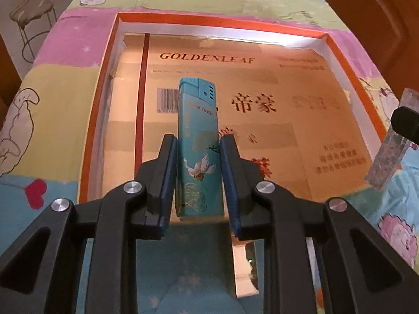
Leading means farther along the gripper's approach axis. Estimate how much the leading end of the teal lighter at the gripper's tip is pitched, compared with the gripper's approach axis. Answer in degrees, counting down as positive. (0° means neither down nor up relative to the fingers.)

-37

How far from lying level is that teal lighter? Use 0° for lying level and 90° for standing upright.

6°

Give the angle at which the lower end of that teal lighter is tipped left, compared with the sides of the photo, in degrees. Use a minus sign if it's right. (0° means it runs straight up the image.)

-1

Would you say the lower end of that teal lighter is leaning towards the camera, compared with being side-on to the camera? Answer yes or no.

Yes

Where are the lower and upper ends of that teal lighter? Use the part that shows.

<200, 220> and <197, 76>

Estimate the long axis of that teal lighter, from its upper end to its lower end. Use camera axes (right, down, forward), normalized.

x=0.04, y=0.95, z=-0.32

